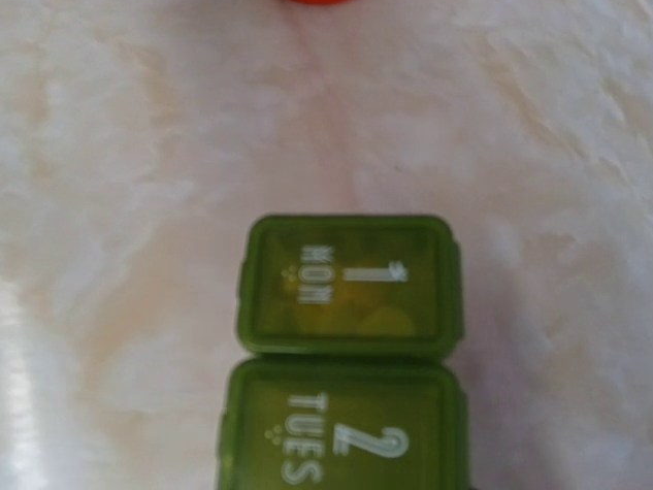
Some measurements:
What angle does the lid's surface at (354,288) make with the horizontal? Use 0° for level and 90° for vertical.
7°

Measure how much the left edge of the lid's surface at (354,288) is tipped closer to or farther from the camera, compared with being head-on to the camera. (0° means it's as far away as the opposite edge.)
2° farther from the camera

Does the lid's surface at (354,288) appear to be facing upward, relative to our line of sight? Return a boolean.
true

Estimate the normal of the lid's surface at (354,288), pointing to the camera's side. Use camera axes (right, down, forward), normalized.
x=-0.09, y=-0.47, z=-0.88

